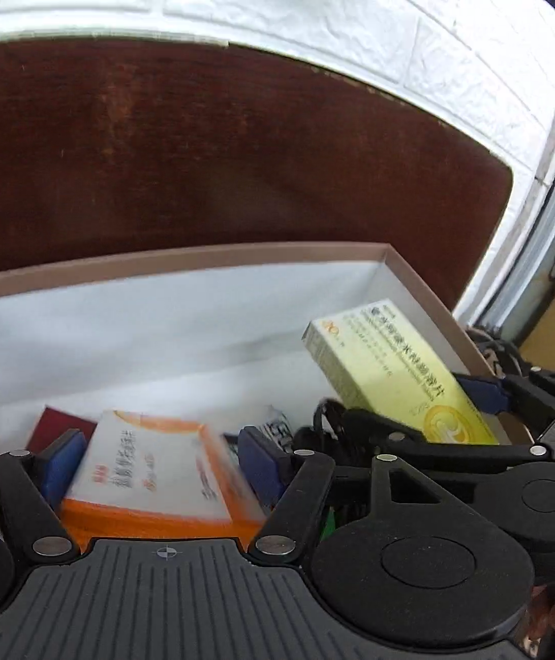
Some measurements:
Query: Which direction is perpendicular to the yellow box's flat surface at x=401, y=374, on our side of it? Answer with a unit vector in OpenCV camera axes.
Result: [0.17, -0.67, -0.73]
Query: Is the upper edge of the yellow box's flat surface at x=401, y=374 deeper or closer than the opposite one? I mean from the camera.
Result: Deeper
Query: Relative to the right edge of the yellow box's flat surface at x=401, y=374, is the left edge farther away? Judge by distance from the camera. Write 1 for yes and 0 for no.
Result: 0
